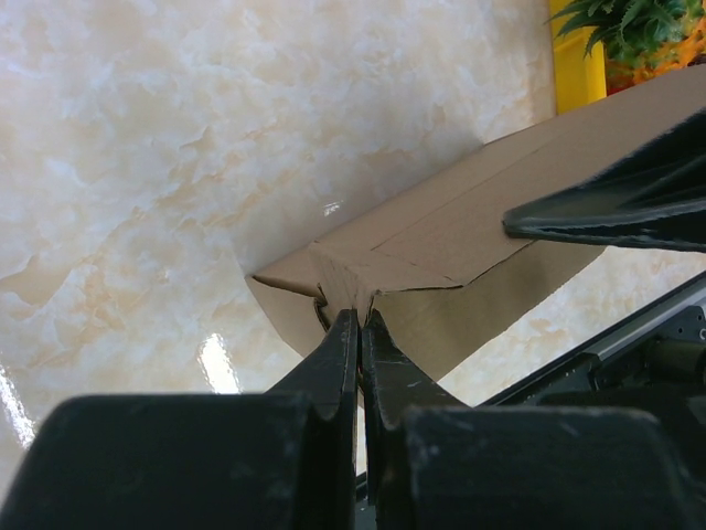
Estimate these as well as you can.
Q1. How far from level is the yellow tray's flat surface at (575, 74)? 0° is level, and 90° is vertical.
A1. 74 degrees

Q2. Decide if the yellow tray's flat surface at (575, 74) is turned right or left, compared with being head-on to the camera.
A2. Left

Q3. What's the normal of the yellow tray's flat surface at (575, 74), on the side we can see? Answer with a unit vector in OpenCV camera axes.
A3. [-0.99, 0.12, -0.08]

